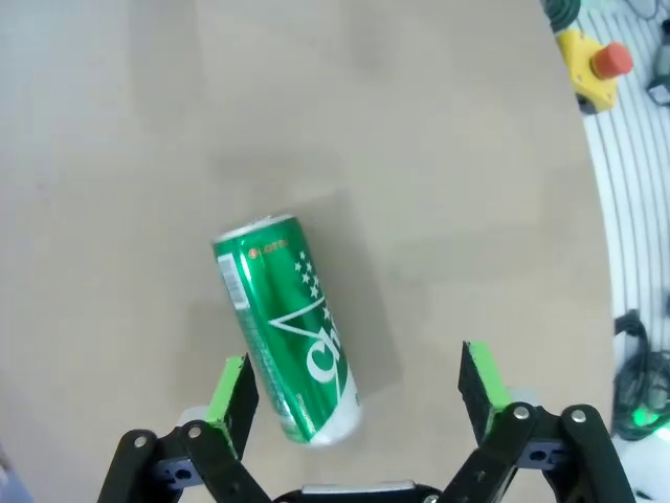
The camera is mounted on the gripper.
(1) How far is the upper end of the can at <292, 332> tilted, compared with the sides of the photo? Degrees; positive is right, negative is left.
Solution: -19
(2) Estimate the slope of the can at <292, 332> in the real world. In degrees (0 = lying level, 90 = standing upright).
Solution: 0°
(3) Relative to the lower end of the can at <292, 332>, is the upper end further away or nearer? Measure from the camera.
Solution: Nearer
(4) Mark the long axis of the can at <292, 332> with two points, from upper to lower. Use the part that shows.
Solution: <255, 221> and <333, 443>
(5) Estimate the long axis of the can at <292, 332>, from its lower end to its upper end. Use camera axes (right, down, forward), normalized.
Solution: x=-0.29, y=-0.95, z=-0.09
